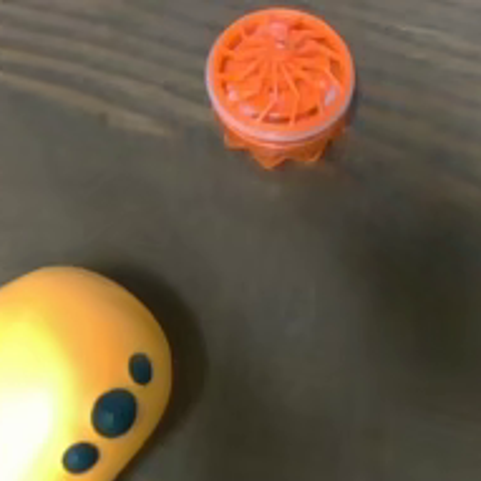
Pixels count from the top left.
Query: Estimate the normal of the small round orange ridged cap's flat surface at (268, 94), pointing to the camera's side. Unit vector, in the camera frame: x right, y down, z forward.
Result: x=-0.03, y=-0.36, z=-0.93
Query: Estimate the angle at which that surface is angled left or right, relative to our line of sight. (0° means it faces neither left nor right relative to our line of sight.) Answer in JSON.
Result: {"direction": "none", "degrees": 0}
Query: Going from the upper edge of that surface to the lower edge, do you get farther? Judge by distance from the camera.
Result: No.
